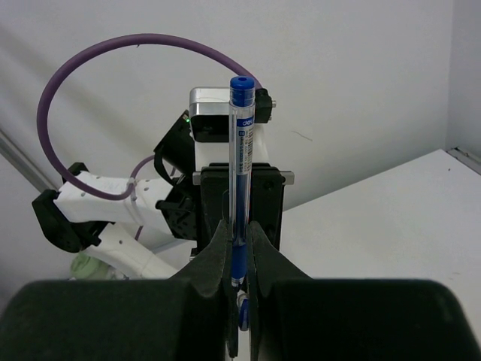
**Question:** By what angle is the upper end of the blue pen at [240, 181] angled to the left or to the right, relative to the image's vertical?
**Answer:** To the right by 1°.

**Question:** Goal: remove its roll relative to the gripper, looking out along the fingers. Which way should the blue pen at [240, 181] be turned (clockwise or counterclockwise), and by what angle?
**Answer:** Turn it counterclockwise by 2°.

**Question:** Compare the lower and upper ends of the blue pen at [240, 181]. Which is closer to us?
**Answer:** The upper end.

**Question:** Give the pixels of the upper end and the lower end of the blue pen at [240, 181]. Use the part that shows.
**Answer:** [243, 76] and [238, 285]

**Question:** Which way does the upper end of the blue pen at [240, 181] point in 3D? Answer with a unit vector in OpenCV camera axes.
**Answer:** [0.02, -0.78, -0.62]

